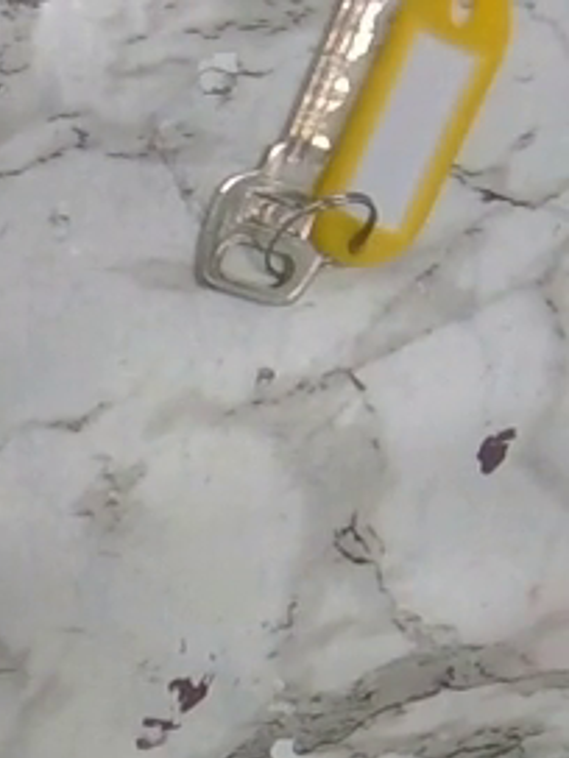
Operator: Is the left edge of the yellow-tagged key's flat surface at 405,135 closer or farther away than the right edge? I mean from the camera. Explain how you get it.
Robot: Normal (right, down, forward): [0.58, 0.13, -0.81]
Result: Closer
